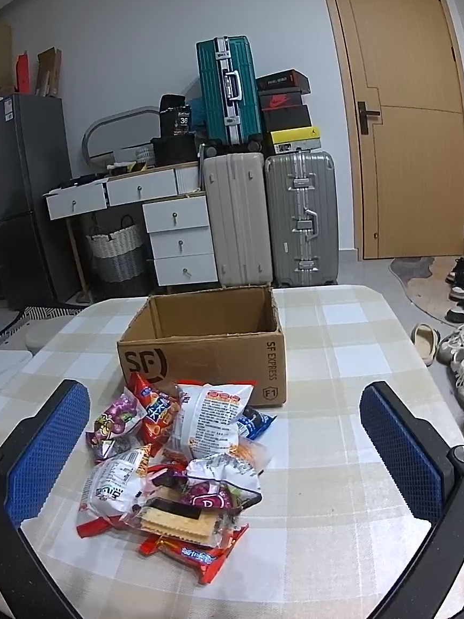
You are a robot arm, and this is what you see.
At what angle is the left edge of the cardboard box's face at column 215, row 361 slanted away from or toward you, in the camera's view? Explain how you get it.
Normal (right, down, forward): [-0.07, 0.39, -0.92]
Result: away by 8 deg
